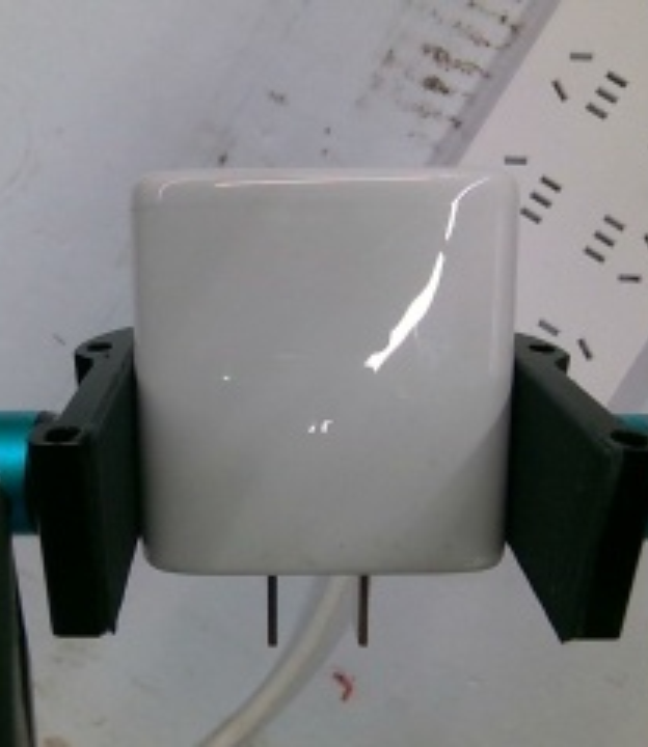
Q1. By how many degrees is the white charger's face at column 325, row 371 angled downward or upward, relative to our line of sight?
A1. 7 degrees downward.

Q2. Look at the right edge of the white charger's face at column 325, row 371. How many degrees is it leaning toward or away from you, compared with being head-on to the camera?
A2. 5 degrees away from me.

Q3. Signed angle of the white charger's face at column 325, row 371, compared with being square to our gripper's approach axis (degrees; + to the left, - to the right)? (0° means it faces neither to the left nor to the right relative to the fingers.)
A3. 1

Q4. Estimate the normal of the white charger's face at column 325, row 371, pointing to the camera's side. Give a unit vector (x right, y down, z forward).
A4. (0.09, 0.12, -0.99)

